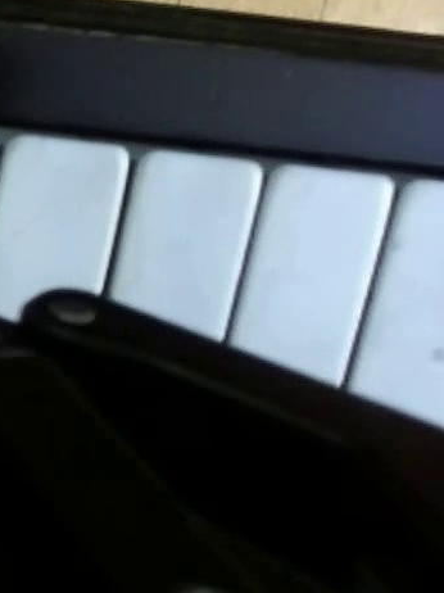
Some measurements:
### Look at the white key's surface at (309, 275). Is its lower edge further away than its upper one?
yes

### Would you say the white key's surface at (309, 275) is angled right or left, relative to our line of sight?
right

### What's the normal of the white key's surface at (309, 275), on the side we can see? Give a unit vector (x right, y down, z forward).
(0.50, 0.30, -0.81)

